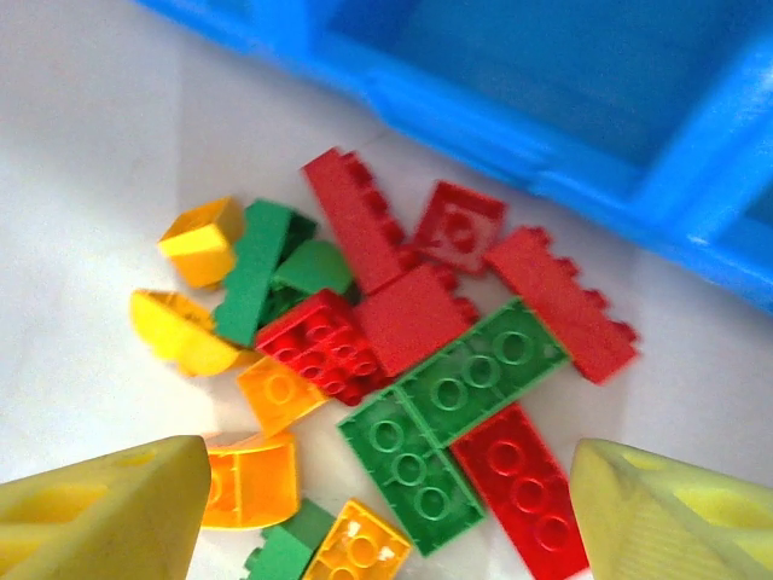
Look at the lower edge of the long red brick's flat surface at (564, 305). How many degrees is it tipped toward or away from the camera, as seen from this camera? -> 2° toward the camera
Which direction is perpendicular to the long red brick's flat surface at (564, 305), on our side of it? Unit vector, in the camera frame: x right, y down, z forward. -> [-0.24, -0.07, -0.97]
